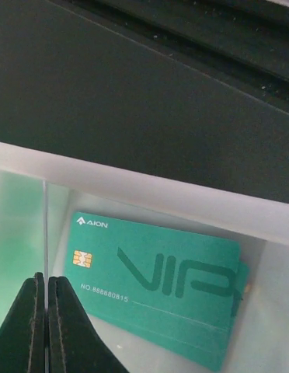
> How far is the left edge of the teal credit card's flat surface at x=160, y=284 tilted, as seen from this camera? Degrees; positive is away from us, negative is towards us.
8
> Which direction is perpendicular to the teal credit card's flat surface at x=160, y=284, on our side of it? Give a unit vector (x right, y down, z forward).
[-0.16, -0.07, -0.98]
